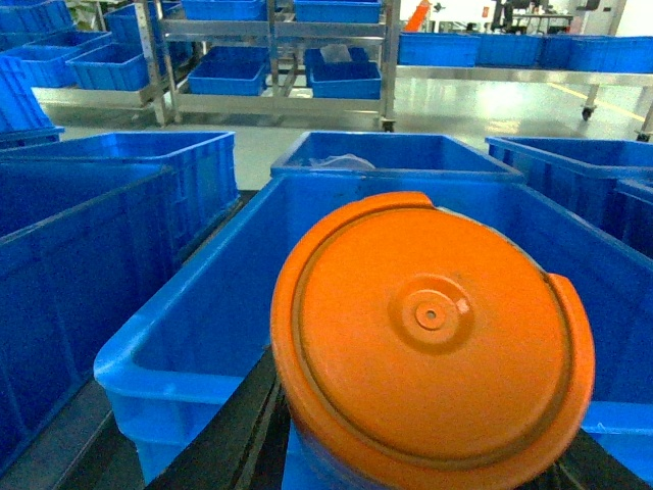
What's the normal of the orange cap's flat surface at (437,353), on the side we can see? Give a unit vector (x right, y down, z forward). (-0.02, -0.30, -0.95)
